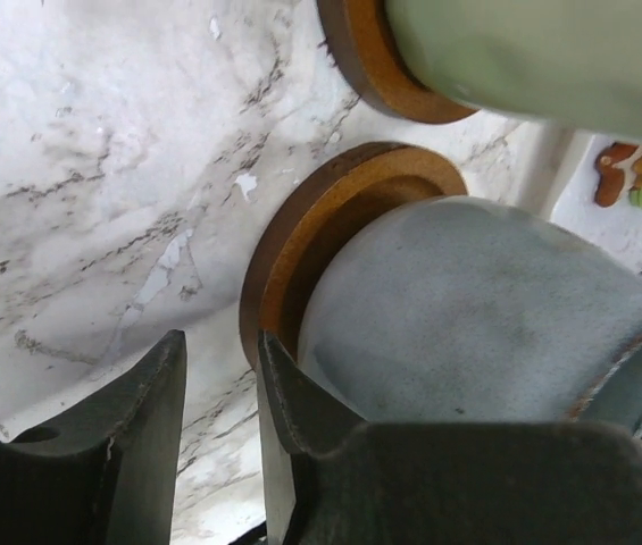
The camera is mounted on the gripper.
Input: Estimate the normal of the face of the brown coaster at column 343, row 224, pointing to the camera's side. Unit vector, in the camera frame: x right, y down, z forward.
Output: x=0.62, y=0.40, z=-0.67
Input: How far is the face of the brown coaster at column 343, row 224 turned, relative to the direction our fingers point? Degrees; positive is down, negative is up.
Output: -22
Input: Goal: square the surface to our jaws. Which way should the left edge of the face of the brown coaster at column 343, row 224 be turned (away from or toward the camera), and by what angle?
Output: turn it 30° away from the camera
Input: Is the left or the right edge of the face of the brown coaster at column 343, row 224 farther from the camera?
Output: right
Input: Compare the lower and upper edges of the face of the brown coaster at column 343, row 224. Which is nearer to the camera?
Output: upper
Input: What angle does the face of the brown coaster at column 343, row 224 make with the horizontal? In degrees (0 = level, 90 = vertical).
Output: 2°
